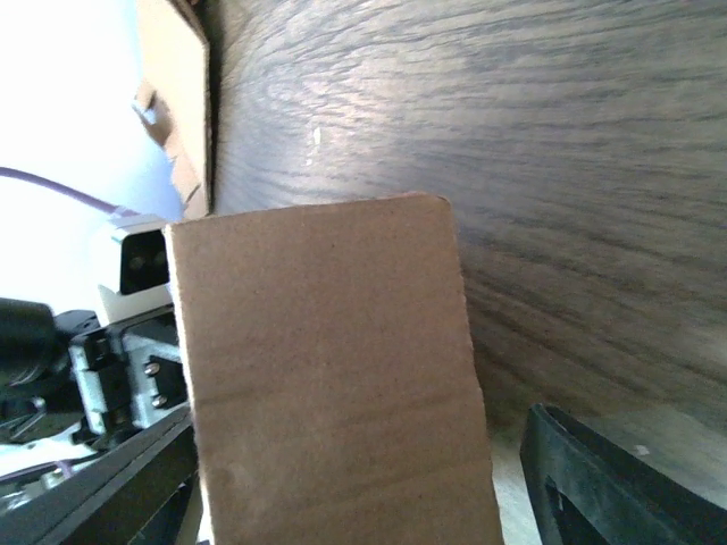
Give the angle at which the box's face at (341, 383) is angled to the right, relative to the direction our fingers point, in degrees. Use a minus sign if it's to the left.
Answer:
11
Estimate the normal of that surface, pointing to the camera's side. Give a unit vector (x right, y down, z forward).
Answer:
(0.16, -0.06, -0.98)
